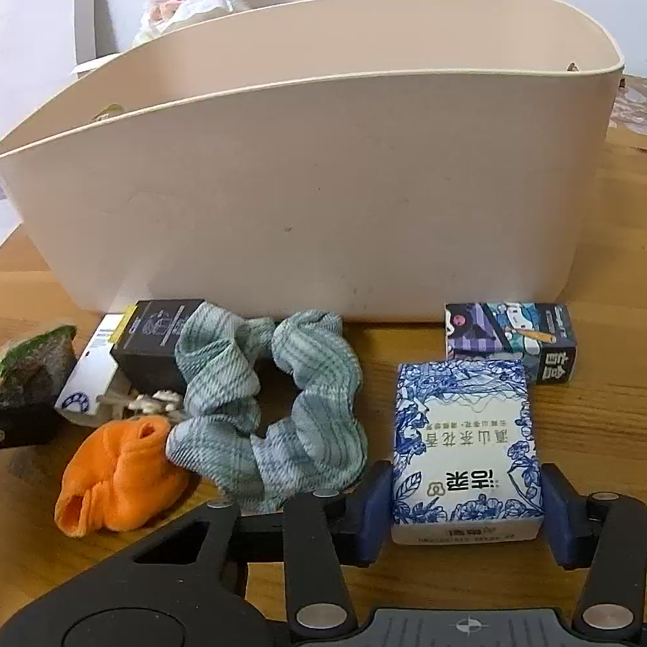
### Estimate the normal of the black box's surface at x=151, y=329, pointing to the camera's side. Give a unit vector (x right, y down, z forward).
[-0.22, -0.67, -0.71]

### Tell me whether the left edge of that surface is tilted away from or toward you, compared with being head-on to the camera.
Away from me.

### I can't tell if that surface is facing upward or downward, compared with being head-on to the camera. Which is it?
Upward.

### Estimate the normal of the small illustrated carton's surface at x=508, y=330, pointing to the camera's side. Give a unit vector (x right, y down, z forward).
[-0.21, -0.63, -0.75]

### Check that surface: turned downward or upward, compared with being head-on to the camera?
Upward.

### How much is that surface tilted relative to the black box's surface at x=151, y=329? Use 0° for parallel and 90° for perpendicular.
4°.

